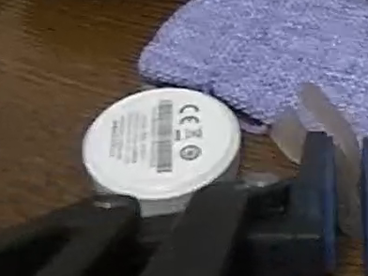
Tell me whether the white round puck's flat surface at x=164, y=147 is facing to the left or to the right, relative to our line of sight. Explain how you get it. Normal (right, down, forward): [-0.17, -0.71, -0.68]
Result: left
